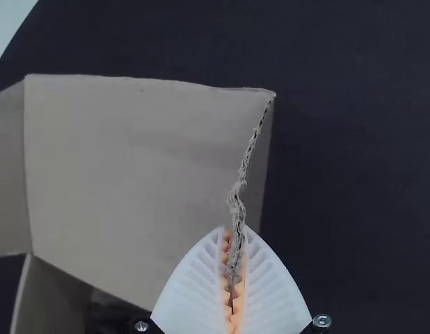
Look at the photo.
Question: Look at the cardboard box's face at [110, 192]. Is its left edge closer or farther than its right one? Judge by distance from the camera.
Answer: farther

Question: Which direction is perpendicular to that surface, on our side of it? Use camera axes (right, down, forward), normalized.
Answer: (-0.38, -0.03, -0.93)

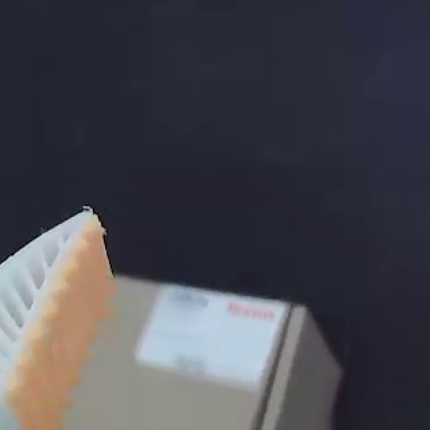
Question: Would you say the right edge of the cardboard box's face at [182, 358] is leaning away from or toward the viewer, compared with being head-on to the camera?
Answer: toward the viewer

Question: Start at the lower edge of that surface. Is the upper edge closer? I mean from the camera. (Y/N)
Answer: N

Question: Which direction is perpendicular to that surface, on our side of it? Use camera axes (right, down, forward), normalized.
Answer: (-0.35, -0.52, -0.78)

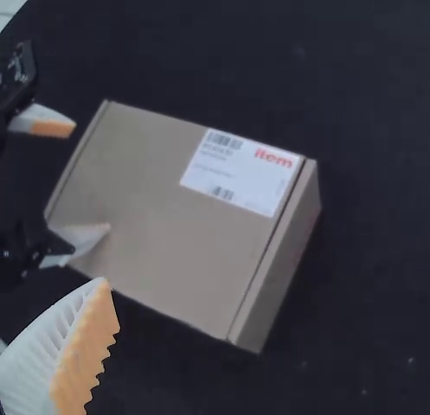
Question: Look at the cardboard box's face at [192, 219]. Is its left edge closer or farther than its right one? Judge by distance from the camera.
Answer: farther

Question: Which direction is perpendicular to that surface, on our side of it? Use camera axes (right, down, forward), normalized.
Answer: (-0.25, -0.36, -0.90)

